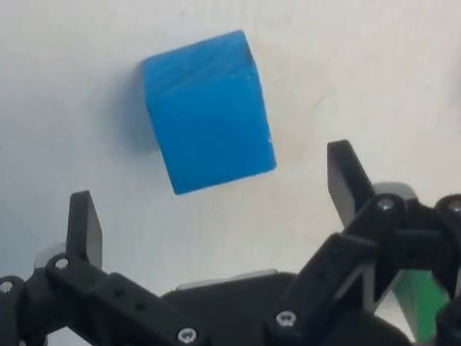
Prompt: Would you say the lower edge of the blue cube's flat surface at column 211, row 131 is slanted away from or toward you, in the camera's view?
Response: Away

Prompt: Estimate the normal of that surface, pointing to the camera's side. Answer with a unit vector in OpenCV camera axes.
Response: x=0.06, y=0.49, z=-0.87

